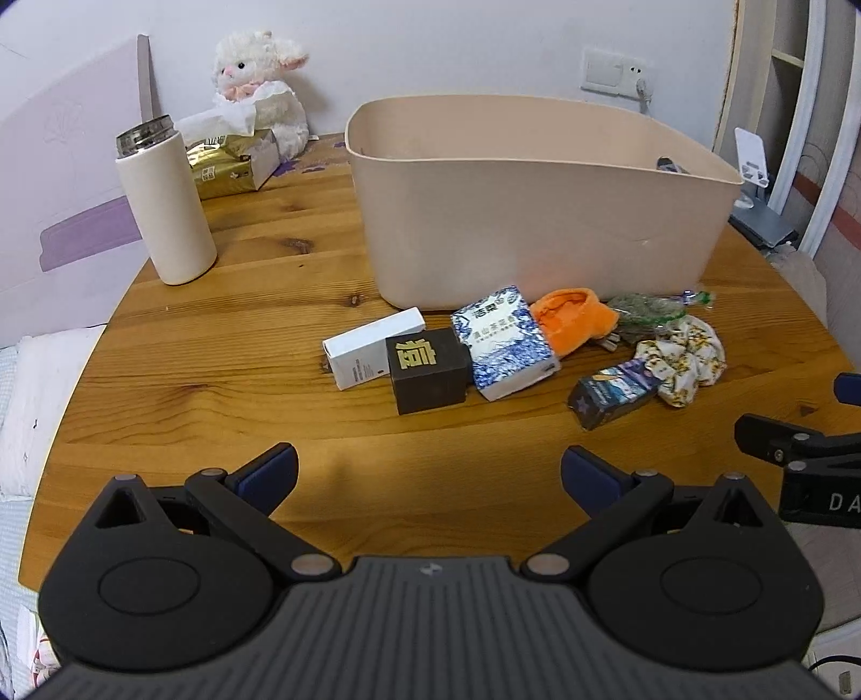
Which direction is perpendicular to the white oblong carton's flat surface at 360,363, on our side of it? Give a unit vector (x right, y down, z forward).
x=0.40, y=0.64, z=-0.65

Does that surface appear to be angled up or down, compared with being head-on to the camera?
down

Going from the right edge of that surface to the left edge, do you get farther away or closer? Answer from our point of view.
closer

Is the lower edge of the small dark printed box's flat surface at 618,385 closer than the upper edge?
yep

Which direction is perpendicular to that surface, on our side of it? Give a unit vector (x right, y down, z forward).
x=-0.01, y=-0.67, z=-0.75

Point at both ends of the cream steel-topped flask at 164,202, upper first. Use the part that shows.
141,124 and 193,280

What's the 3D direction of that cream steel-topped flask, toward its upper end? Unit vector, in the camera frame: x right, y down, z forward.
x=0.00, y=-0.68, z=-0.74

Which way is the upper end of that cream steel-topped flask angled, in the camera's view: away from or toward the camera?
toward

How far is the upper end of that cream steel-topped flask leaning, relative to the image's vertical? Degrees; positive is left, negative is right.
19

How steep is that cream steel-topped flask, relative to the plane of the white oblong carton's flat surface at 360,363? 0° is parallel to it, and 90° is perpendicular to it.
2°

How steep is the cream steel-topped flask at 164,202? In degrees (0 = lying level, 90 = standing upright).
89°

